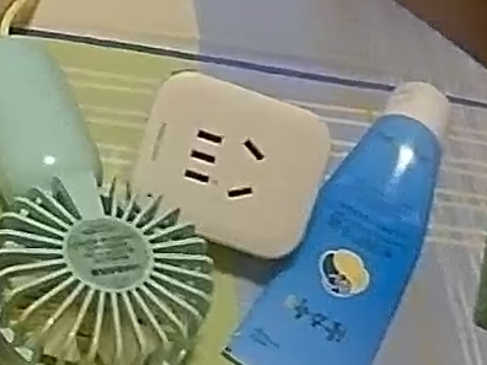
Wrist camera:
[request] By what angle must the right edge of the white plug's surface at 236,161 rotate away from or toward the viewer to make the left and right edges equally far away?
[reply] turn it 7 degrees toward the viewer
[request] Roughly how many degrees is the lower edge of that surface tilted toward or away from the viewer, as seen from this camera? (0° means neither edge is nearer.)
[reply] 6 degrees away from the viewer
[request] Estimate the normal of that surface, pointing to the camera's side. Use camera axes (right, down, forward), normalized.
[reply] (0.13, 0.13, -0.98)
